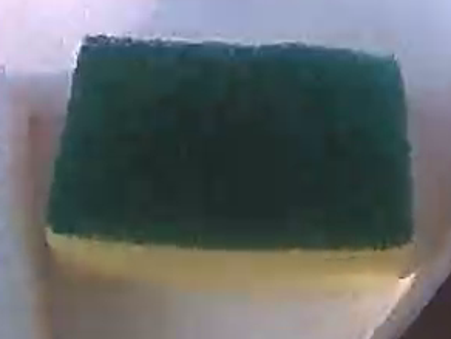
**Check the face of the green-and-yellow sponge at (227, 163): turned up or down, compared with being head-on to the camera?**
Up

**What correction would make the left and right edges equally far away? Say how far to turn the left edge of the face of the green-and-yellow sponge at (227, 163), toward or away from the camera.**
Turn it away from the camera by 3°

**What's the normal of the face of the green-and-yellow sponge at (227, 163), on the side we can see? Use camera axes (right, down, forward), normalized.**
x=0.04, y=-0.41, z=-0.91

